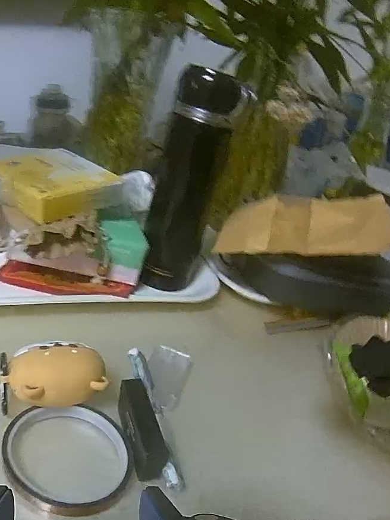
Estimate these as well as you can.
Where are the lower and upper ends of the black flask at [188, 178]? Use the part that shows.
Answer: [159, 289] and [213, 69]
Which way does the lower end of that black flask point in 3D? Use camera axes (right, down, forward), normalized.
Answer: x=-0.27, y=0.86, z=0.44
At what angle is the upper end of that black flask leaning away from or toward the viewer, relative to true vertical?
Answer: 1 degree toward the viewer.
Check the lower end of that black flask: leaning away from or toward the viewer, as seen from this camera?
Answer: Away from the viewer.
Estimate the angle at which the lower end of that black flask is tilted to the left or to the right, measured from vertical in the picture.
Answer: 14 degrees to the left.
